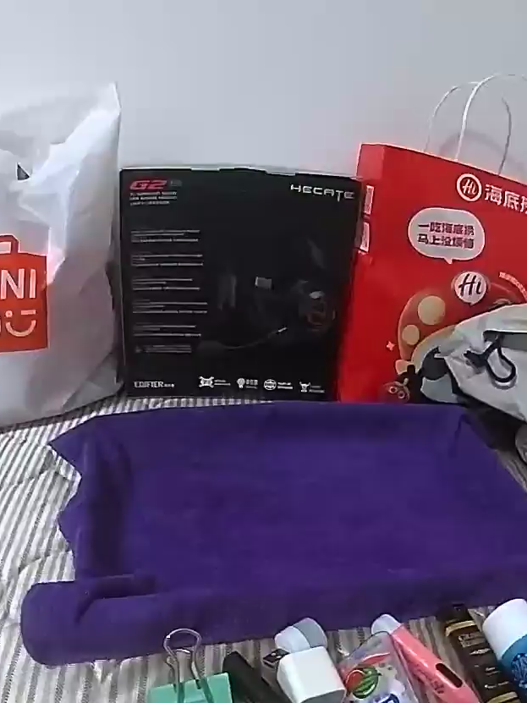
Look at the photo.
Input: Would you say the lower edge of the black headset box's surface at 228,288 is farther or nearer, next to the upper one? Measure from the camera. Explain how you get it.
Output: Normal (right, down, forward): [0.07, 0.36, -0.93]
Result: farther
